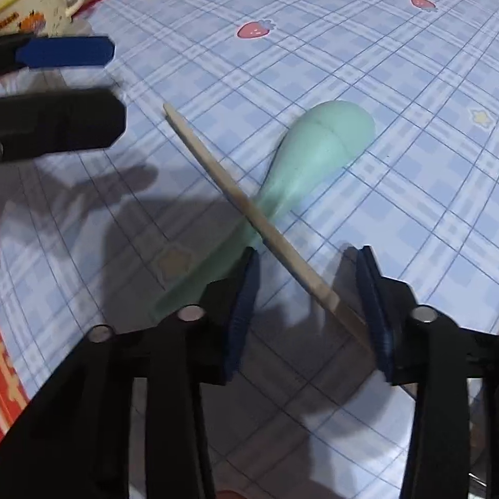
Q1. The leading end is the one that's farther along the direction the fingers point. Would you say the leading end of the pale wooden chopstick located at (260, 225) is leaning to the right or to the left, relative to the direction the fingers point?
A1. to the left

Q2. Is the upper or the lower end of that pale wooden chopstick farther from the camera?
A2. the upper end

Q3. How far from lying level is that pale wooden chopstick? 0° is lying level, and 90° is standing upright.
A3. 1°

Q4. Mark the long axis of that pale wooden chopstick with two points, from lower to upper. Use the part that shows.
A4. (366, 337) and (163, 104)

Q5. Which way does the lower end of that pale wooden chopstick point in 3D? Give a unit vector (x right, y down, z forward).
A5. (0.59, 0.72, -0.35)

